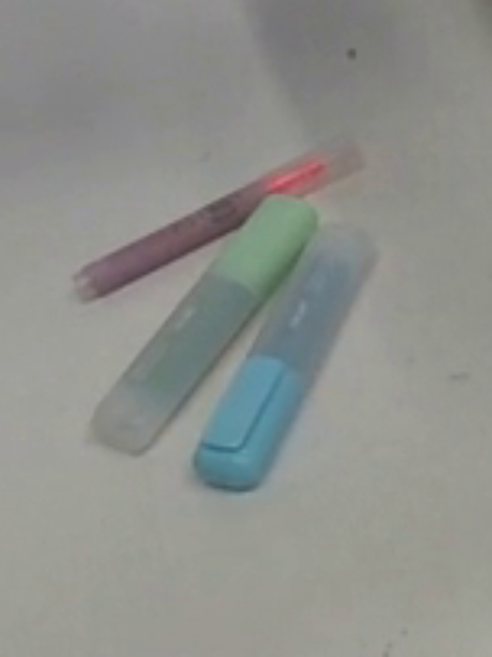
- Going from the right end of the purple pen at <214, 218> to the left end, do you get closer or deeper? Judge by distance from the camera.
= Closer
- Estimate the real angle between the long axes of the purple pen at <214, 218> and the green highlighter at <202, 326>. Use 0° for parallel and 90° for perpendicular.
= 28 deg
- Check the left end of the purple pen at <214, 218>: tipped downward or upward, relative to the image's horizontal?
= Downward
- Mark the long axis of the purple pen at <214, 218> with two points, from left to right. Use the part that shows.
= <77, 289> and <357, 146>
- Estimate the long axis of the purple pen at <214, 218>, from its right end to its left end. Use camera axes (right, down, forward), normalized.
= [-0.87, 0.43, -0.23]
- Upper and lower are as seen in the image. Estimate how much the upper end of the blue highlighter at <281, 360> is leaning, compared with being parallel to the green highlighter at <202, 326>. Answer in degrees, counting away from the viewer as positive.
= 15
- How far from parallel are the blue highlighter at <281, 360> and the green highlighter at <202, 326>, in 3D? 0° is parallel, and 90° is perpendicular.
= 17 deg
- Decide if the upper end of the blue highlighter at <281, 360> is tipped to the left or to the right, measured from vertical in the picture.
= To the right
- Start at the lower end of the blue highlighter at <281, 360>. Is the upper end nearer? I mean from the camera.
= Nope
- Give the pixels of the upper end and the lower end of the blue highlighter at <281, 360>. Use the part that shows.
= <353, 226> and <214, 486>
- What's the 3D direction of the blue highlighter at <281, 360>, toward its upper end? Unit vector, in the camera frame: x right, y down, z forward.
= [0.36, -0.60, 0.72]
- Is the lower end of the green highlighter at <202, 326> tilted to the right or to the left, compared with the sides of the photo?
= To the left
